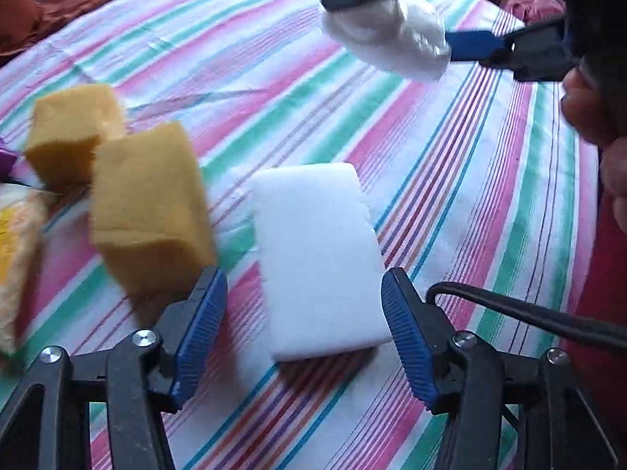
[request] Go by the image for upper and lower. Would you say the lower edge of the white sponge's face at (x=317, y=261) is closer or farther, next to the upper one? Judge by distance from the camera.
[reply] closer
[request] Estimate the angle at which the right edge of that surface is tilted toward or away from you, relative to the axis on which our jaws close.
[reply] 2° away
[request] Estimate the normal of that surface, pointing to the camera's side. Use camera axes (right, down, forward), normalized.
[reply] x=0.08, y=-0.45, z=-0.89
